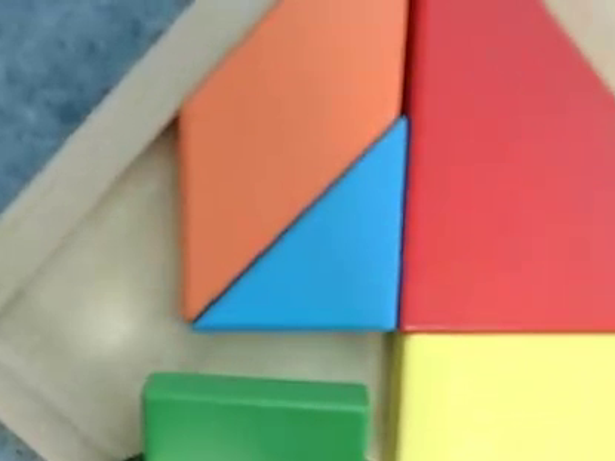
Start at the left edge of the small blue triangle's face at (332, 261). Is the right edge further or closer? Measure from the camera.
further
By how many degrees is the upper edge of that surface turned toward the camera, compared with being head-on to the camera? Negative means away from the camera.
8
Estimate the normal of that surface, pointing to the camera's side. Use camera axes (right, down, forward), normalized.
[0.13, 0.09, -0.99]
